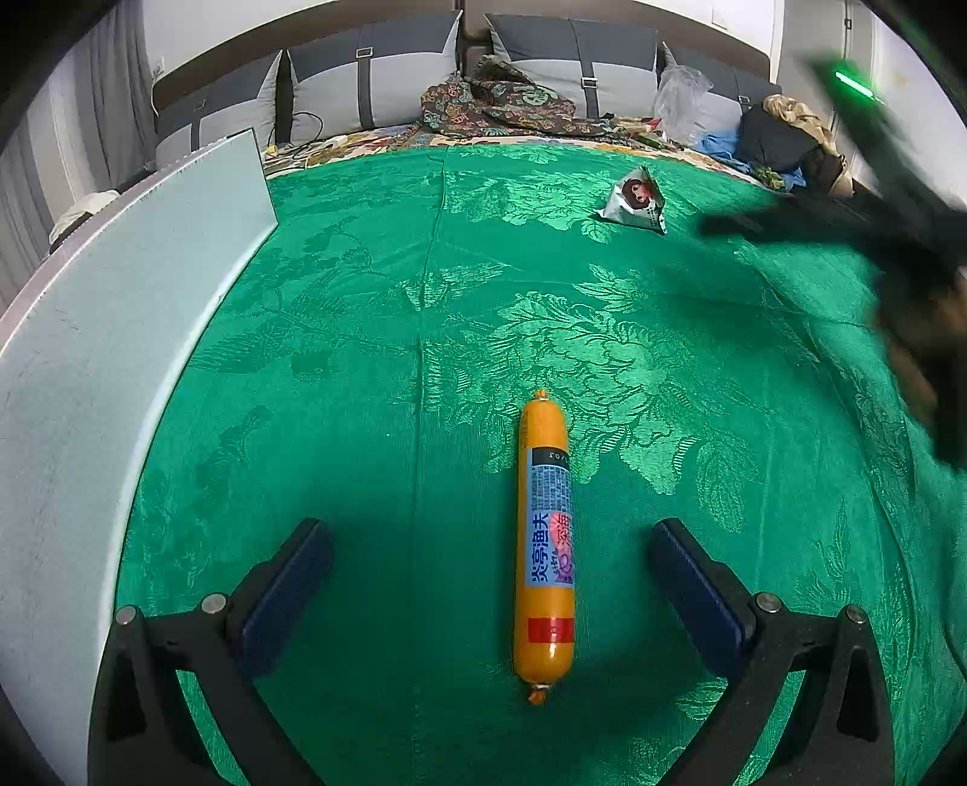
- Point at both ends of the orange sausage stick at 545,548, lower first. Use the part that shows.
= 543,704 and 540,390
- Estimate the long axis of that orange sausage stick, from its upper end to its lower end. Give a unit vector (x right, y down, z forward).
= (-0.05, 0.78, -0.62)
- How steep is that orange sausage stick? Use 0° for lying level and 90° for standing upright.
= 0°.
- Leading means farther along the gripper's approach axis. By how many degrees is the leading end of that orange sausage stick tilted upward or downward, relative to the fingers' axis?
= 40° upward.
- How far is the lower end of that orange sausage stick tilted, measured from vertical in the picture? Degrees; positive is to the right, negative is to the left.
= 1
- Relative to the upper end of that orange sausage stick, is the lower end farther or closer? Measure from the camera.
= Closer.
